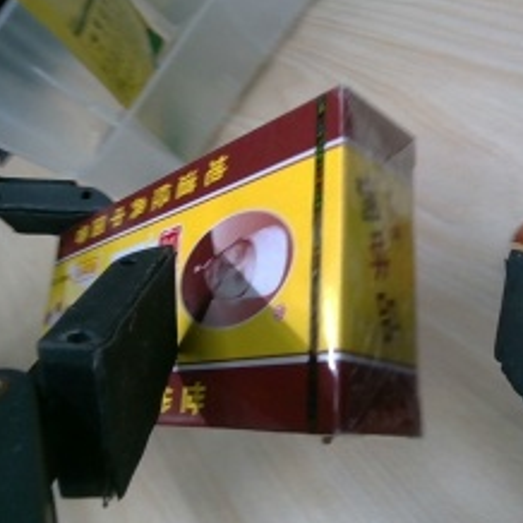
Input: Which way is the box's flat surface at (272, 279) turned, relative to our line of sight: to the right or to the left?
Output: to the left
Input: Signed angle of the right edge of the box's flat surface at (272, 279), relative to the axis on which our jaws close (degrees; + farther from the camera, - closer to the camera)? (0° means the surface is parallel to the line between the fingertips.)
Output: -42
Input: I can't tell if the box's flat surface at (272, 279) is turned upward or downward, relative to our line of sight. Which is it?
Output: upward
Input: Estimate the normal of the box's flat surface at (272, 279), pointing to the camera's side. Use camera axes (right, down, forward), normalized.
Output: [-0.70, -0.22, -0.68]
